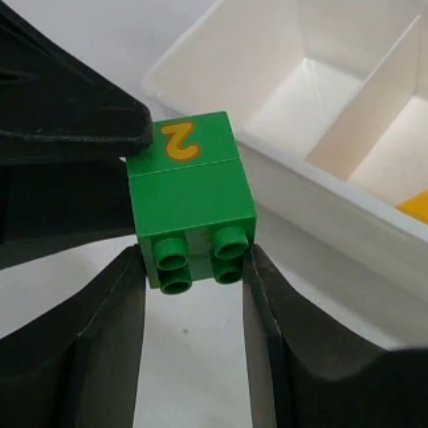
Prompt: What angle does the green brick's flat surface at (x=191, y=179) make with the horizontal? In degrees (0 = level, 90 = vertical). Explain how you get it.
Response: Normal (right, down, forward): (0.02, -0.55, -0.84)
Up: (-0.31, -0.49, -0.82)
Result: 20 degrees

